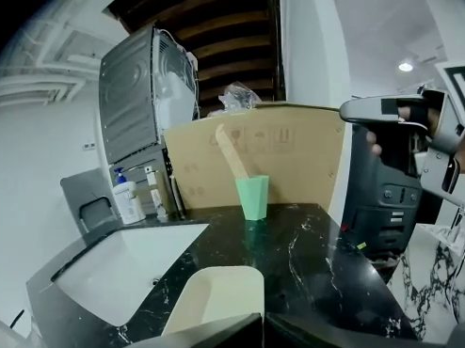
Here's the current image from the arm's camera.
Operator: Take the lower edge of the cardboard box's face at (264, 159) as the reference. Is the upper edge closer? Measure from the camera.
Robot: yes
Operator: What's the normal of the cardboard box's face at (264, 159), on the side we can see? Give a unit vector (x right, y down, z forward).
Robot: [-0.24, 0.26, -0.93]
